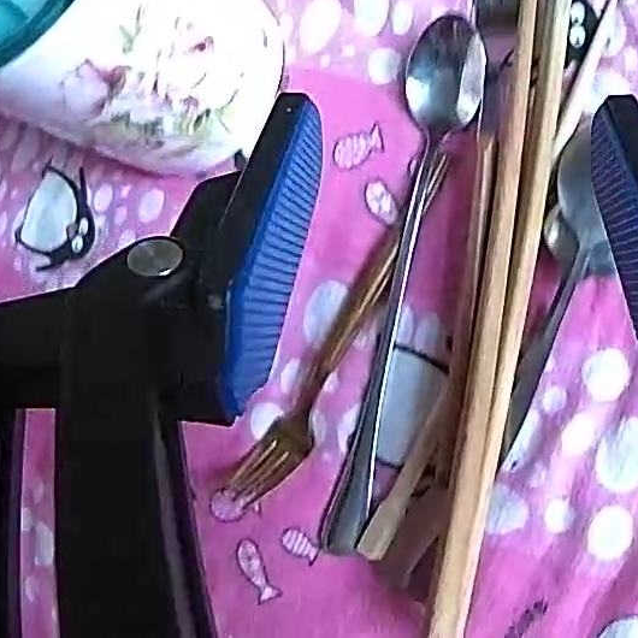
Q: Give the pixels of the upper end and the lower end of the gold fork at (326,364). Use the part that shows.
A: (404,214) and (246,508)
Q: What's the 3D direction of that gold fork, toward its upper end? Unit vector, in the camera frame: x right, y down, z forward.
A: x=0.46, y=-0.88, z=-0.09
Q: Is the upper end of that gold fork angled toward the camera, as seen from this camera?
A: Yes.
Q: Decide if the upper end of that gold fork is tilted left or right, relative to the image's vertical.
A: Right.
